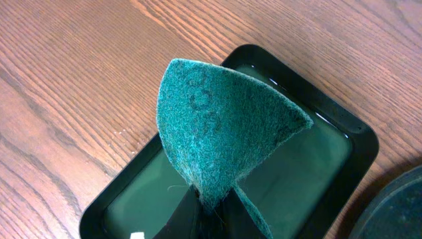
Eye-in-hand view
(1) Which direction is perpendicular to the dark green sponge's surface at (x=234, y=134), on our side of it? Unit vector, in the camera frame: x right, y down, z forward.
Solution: [0.14, -0.21, -0.97]
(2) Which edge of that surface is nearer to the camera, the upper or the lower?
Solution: the lower edge
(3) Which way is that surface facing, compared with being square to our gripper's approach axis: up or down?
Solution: up
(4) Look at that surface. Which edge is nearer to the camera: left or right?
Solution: the left edge
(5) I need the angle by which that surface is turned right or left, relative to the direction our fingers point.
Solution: 10° right
